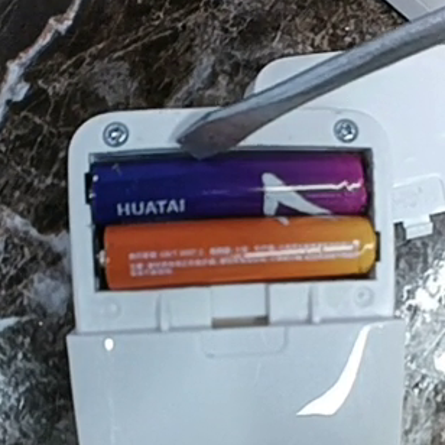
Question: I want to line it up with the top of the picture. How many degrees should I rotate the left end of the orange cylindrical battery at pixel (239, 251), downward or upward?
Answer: Turn it 2° up

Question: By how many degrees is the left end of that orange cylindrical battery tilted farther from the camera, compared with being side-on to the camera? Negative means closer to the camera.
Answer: -7

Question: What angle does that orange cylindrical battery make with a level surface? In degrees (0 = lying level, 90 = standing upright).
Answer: 2°

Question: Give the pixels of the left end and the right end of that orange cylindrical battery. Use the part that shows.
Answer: (101, 259) and (376, 247)

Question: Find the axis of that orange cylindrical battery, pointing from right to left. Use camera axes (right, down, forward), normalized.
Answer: [-1.00, 0.04, -0.09]

